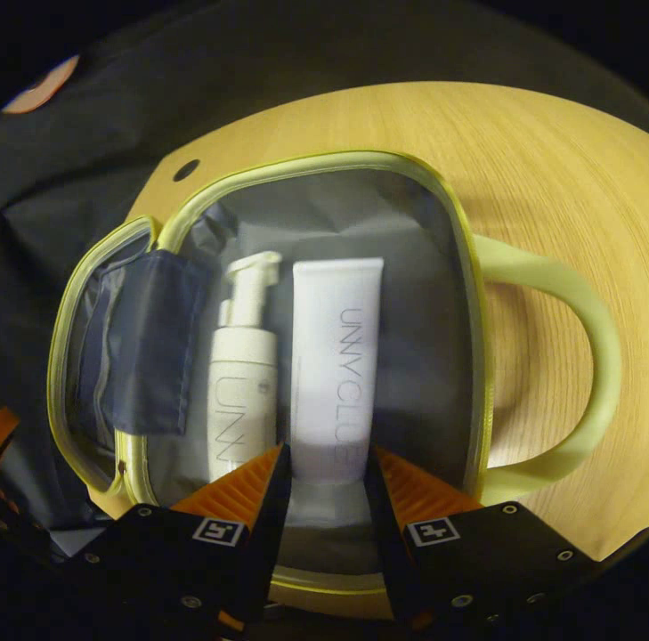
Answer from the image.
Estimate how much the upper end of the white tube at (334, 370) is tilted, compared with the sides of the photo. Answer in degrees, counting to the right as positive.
3
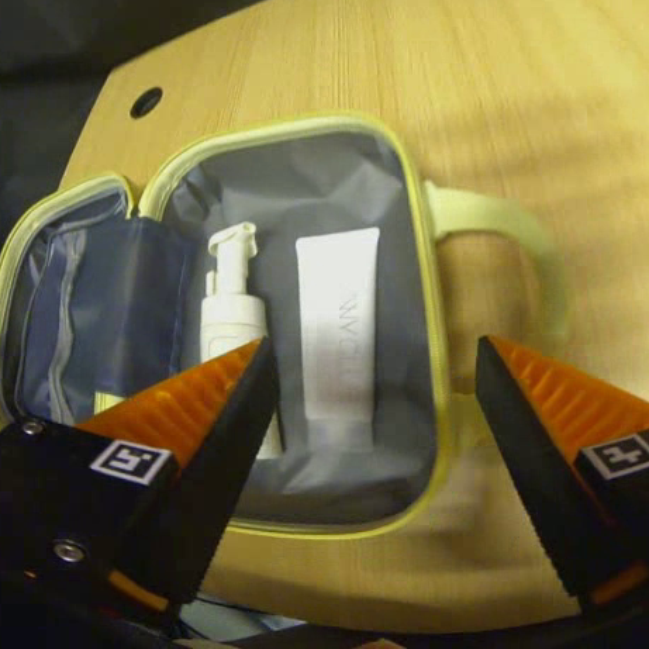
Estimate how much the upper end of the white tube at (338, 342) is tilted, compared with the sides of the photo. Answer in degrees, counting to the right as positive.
-1
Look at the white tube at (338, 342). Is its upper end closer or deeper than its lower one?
deeper
